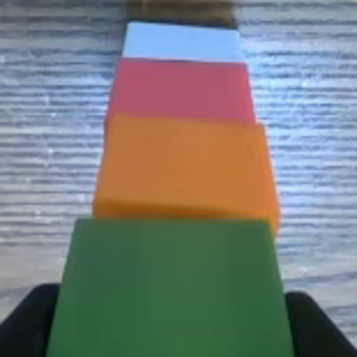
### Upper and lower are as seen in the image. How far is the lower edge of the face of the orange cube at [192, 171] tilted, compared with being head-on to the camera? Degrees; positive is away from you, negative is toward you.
-55

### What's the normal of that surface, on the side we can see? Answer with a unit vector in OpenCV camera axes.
[0.06, -0.81, -0.58]

